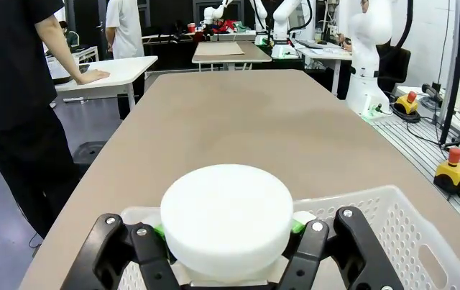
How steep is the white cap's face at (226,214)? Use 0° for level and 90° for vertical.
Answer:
4 deg
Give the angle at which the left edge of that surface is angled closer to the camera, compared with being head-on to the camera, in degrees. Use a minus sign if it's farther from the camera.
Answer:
-5
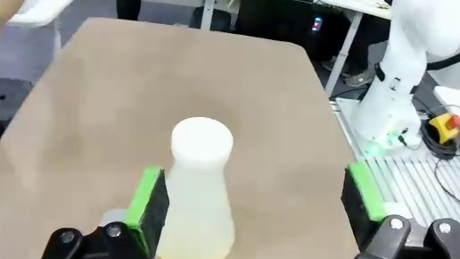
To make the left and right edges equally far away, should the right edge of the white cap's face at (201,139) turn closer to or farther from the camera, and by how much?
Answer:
turn it 9 deg closer to the camera
